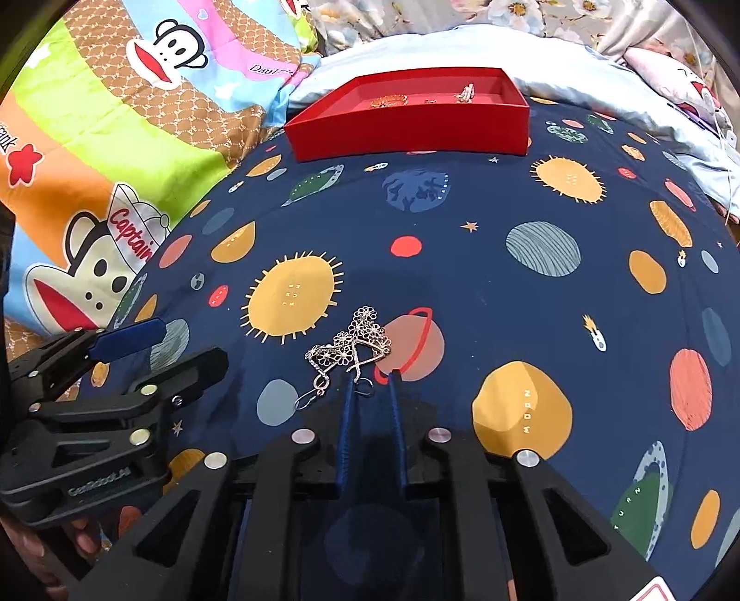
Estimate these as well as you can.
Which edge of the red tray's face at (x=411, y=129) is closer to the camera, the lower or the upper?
Upper.
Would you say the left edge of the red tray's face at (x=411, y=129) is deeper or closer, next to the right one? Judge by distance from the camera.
Deeper.
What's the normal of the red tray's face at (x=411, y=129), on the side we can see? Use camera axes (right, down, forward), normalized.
[-0.27, 0.83, -0.48]
